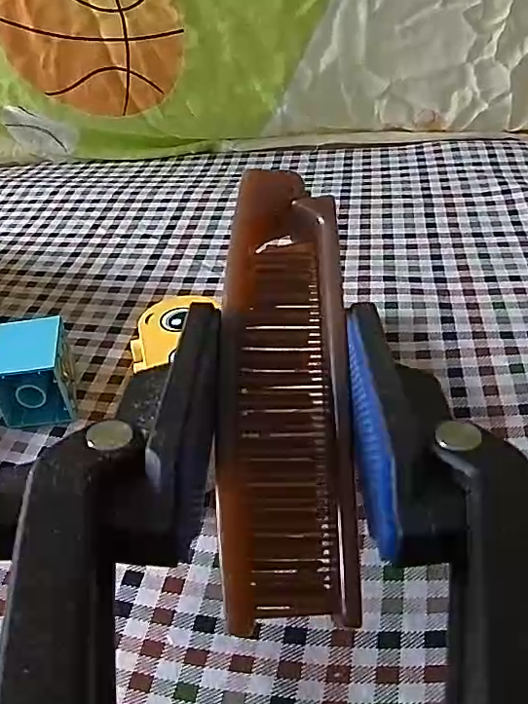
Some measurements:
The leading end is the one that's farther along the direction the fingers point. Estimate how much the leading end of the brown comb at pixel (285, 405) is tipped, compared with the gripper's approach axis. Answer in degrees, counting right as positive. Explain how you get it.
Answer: Ends: upper (286, 169); lower (284, 636)
Axis, lower to upper (right, down, forward): (0.02, -0.93, 0.36)
Fingers: (0.02, -0.54, 0.84)
Result: 1
